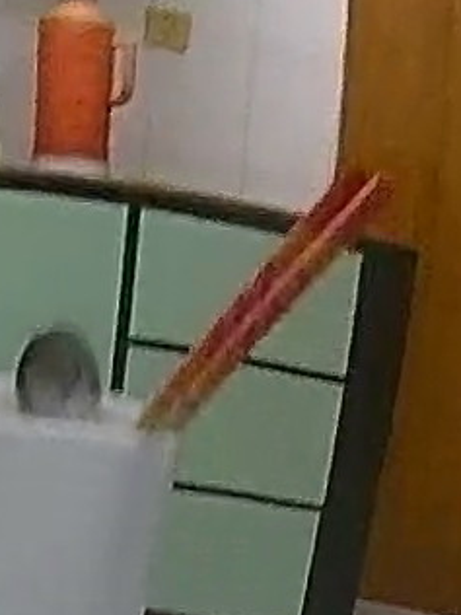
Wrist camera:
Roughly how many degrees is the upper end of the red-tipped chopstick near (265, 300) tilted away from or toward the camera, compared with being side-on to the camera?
6° toward the camera
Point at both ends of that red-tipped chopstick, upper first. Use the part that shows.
(380, 175) and (149, 430)
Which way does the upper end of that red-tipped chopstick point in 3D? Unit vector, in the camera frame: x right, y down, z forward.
x=0.64, y=-0.76, z=-0.13
